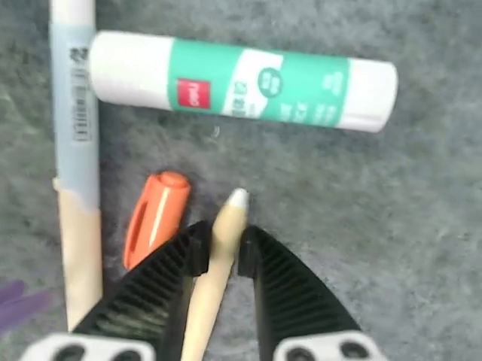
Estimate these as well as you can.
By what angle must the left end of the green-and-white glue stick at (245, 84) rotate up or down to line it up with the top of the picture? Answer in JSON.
{"turn": "down", "degrees": 7}
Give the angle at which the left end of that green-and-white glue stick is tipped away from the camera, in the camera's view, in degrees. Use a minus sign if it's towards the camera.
3
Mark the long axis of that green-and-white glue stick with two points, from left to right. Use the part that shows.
(89, 65) and (394, 102)
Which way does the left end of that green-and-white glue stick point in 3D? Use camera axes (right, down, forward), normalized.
(-0.99, -0.12, 0.03)
